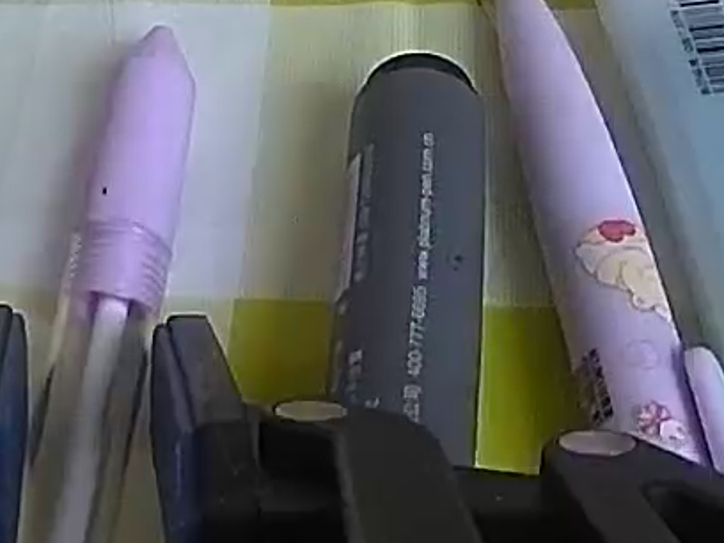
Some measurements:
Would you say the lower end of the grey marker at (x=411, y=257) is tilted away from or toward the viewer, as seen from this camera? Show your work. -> Ends: lower (x=401, y=462); upper (x=416, y=52)
Axis, upper to lower (right, down, forward): (-0.05, 0.77, -0.64)
Result: Toward
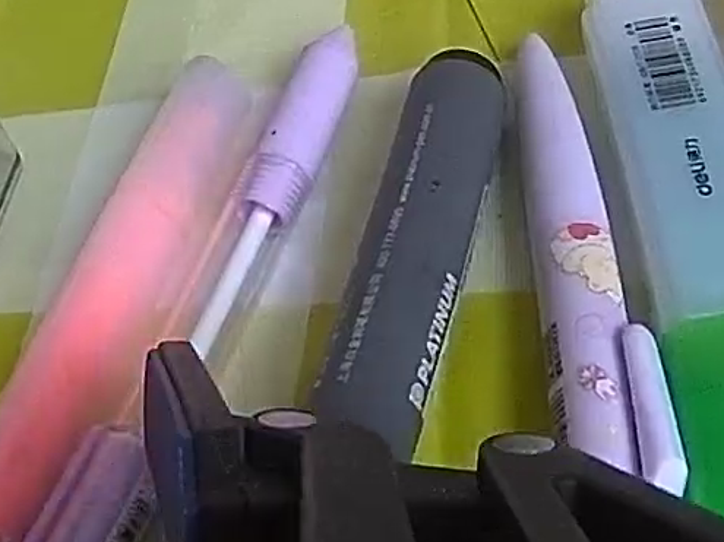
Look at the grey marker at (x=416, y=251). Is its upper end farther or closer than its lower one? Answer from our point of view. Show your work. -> Ends: upper (x=466, y=50); lower (x=357, y=449)
Axis, lower to upper (right, down, forward): (0.24, -0.74, 0.63)
Result: Farther
